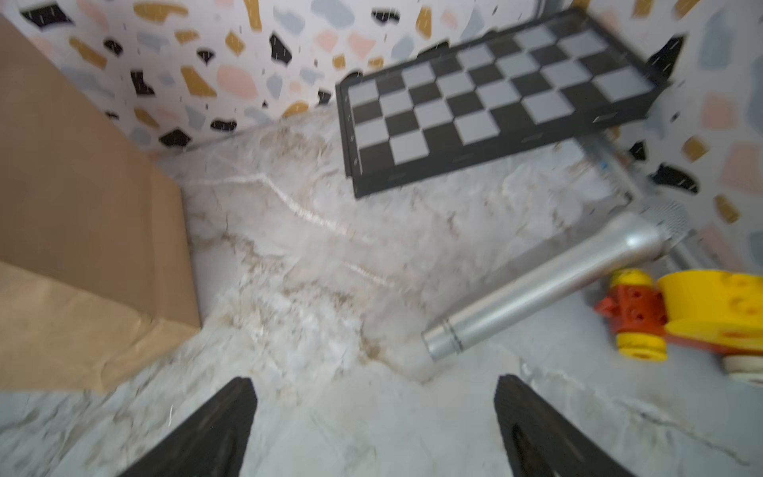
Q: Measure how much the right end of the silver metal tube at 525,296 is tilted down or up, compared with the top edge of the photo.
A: 28 deg up.
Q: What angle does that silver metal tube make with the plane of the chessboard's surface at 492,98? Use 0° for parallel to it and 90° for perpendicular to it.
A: 3 deg.
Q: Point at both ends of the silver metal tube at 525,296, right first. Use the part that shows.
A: 656,226 and 426,348
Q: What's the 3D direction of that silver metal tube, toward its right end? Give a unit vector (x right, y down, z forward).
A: x=0.89, y=-0.45, z=-0.01
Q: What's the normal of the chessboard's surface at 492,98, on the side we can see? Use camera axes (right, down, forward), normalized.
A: x=-0.19, y=-0.47, z=-0.86
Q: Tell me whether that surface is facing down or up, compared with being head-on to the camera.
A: Up.
